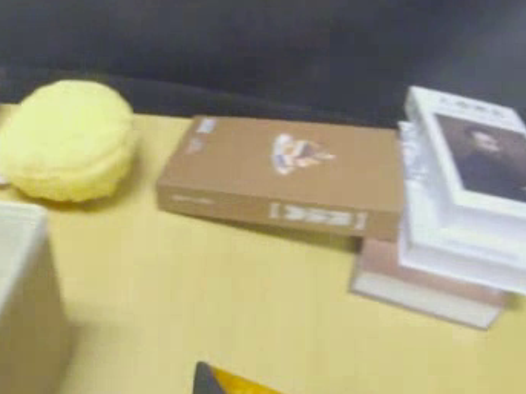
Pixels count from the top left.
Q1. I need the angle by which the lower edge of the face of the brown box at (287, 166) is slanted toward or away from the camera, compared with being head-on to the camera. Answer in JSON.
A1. {"direction": "toward", "degrees": 55}

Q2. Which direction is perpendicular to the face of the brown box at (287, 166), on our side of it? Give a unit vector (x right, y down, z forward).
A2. (-0.01, -0.78, -0.63)

